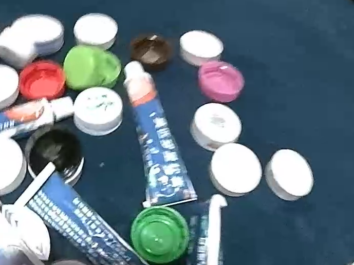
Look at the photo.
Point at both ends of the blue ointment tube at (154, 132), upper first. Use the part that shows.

(131, 61) and (173, 205)

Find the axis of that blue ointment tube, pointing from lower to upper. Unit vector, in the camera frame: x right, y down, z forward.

[-0.25, -0.83, 0.51]

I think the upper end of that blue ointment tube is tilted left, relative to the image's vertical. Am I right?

yes

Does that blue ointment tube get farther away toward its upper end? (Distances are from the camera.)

yes

